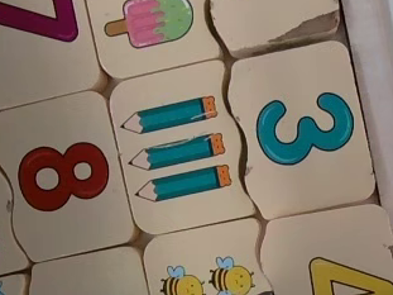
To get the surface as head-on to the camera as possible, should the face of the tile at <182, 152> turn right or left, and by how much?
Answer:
turn it right by 14°
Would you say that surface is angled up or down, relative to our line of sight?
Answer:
up
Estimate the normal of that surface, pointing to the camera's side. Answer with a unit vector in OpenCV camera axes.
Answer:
x=-0.21, y=-0.15, z=-0.97
